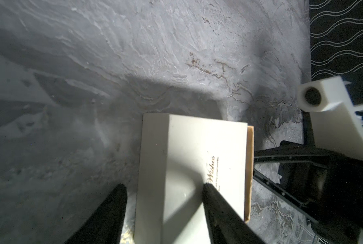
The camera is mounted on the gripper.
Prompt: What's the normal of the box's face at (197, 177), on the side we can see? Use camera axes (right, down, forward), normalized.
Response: x=0.65, y=0.02, z=-0.76

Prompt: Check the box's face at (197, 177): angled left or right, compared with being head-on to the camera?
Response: right

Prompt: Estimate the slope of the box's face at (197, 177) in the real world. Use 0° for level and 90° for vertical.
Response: 1°

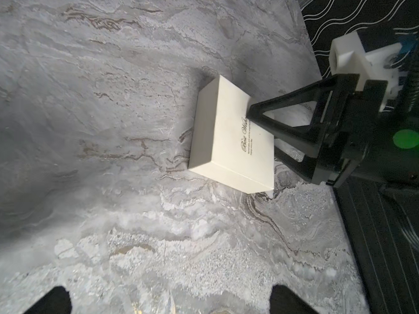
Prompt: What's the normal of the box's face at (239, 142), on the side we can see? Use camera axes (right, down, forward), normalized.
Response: x=0.66, y=-0.27, z=-0.70

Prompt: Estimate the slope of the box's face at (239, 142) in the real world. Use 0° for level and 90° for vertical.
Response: 1°

